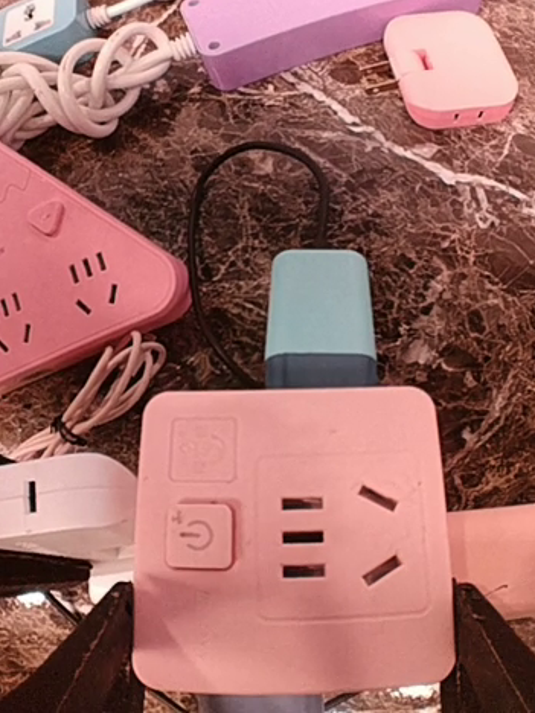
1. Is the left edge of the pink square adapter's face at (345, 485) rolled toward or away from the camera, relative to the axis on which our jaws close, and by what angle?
1° toward the camera
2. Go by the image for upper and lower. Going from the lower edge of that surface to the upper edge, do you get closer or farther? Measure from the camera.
farther
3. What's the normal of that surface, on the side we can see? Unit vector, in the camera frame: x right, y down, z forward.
(-0.05, -0.41, -0.91)
